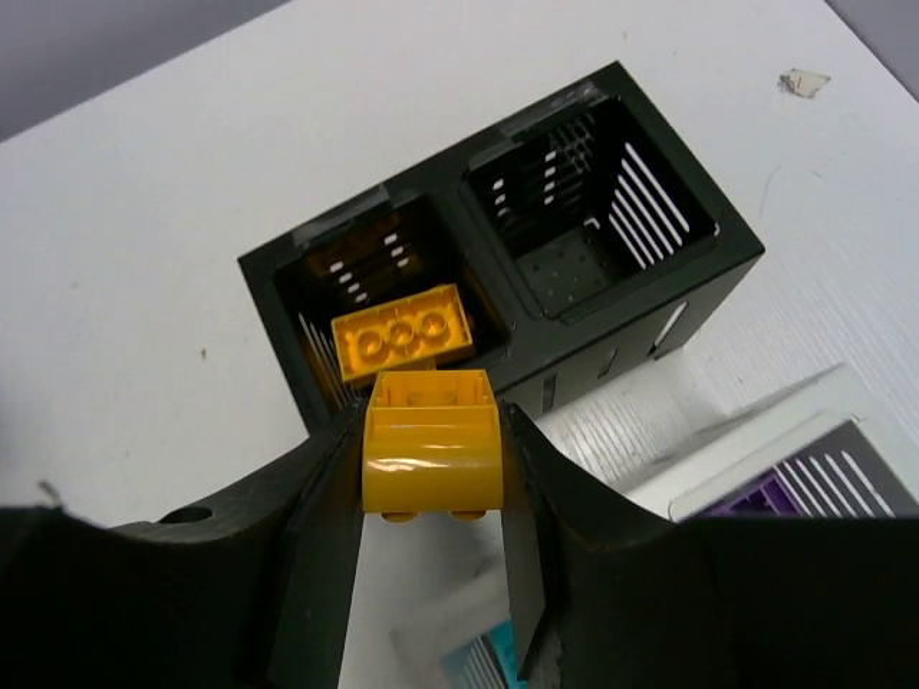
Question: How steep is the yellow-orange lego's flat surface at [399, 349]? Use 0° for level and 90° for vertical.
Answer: 7°

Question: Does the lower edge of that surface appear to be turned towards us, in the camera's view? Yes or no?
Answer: yes

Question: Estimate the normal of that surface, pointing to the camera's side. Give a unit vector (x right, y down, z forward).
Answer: x=-0.02, y=-0.35, z=-0.94

